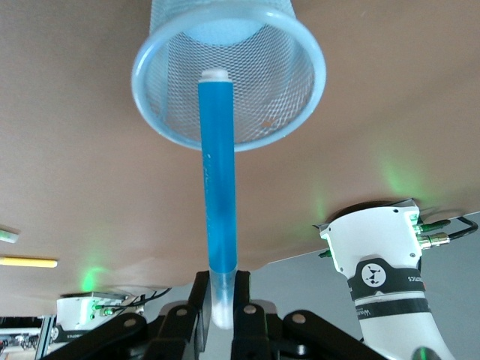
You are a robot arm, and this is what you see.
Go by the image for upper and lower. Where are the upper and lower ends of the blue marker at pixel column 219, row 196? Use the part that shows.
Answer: column 215, row 69 and column 224, row 329
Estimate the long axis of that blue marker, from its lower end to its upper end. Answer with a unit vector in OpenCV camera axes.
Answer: x=-0.01, y=-0.94, z=-0.35
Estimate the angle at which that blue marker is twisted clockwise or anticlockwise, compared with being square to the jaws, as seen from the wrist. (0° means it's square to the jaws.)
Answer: 0 degrees
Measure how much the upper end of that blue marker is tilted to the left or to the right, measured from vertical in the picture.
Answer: 2 degrees left
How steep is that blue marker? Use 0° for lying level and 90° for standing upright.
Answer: 40 degrees
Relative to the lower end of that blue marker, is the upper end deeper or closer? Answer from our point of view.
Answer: closer
